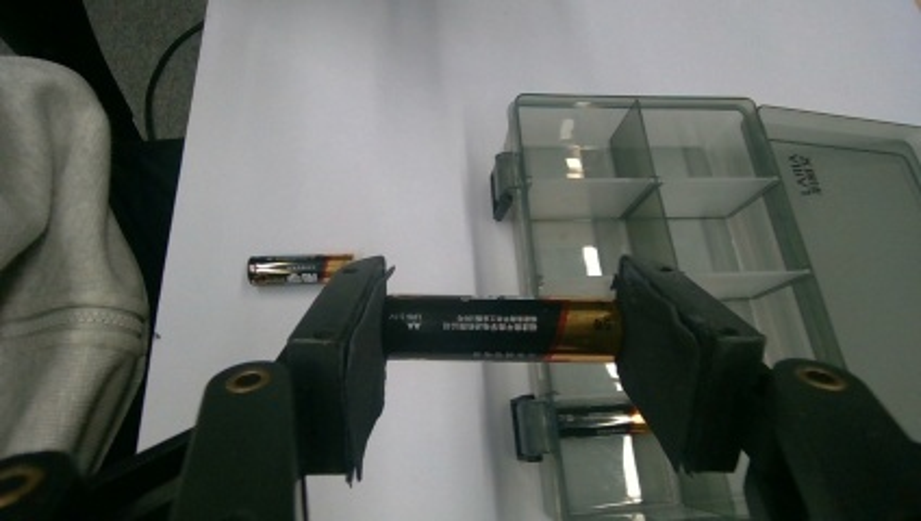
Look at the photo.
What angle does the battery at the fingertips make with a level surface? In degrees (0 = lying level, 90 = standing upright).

5°

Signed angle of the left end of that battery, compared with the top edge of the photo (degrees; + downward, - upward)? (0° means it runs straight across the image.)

-3

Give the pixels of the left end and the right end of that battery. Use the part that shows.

[383, 324] and [620, 335]

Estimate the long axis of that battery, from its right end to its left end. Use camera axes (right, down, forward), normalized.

[-1.00, -0.04, 0.02]

